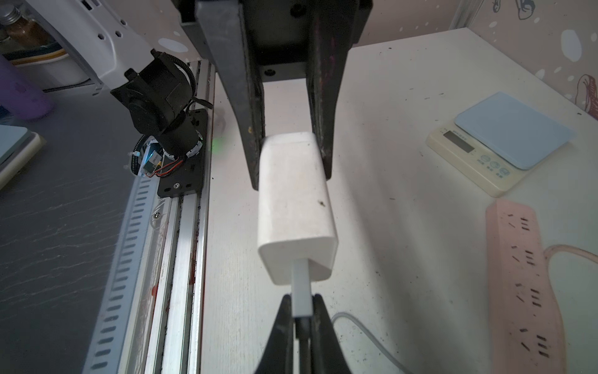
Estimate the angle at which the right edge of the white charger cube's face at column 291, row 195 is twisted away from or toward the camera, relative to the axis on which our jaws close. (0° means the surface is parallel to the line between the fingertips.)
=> Toward by 1 degree.
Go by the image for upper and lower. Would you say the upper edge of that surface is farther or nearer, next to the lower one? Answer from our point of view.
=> Farther.
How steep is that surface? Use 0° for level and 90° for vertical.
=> 4 degrees.
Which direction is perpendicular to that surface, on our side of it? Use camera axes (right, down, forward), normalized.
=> (-0.02, -0.58, -0.81)
